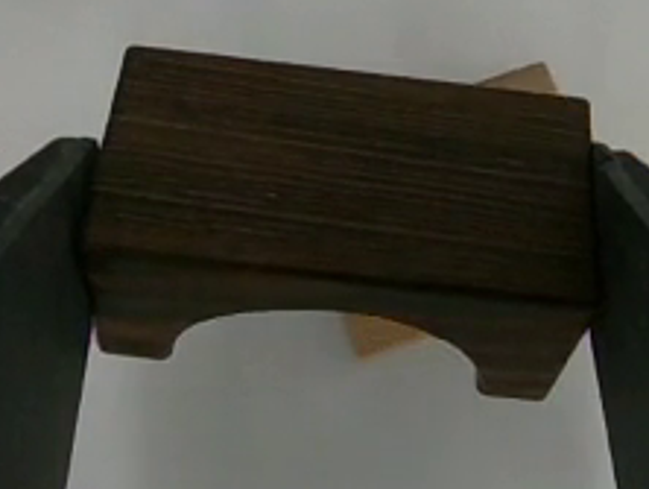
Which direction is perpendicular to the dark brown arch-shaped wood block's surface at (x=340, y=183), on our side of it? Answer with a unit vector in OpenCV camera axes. x=0.08, y=-0.38, z=-0.92
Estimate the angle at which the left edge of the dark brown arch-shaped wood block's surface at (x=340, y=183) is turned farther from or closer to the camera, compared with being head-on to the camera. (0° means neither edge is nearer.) 6° closer.
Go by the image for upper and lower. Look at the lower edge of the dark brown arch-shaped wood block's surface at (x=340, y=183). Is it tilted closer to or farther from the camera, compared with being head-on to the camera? Closer.
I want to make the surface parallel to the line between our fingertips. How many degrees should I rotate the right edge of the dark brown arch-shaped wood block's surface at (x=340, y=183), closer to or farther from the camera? Turn it 5° closer to the camera.
